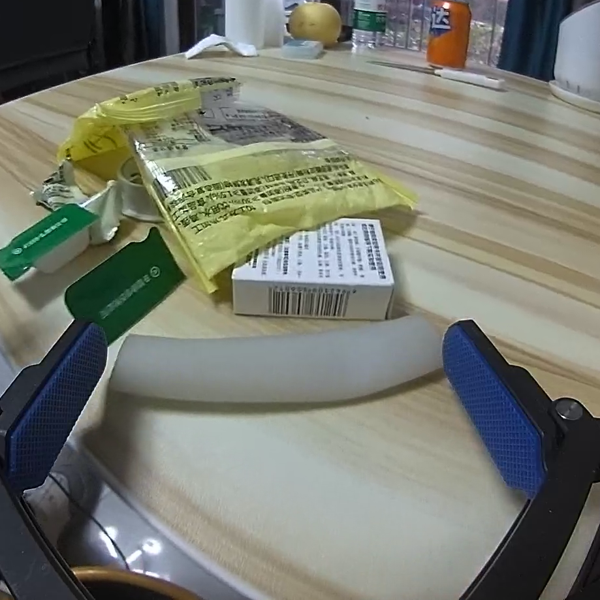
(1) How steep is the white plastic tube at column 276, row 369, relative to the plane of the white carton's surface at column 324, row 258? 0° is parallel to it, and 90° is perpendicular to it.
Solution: 0 degrees
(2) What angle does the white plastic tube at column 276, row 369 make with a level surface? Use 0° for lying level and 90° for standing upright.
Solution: 1 degree
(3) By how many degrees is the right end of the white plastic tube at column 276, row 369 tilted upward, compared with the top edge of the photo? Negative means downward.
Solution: 3
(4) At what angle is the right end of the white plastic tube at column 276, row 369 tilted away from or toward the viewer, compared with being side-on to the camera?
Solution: 3 degrees away
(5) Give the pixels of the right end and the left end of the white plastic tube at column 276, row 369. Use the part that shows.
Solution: column 443, row 350 and column 108, row 369
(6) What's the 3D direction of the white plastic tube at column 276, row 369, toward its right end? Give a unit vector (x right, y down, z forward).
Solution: x=0.99, y=-0.06, z=0.11
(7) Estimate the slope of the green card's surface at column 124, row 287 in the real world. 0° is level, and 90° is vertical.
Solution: 59 degrees
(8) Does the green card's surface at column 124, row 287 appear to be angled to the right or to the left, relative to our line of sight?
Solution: Right
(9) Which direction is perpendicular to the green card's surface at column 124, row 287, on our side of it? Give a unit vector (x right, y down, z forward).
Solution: x=0.80, y=-0.08, z=-0.60
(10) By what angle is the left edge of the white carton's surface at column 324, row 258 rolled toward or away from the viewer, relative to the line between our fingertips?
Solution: 0 degrees
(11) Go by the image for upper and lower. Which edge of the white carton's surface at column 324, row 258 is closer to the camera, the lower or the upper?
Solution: Lower
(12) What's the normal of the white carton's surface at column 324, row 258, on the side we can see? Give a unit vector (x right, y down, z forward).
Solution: x=0.04, y=-0.72, z=-0.69
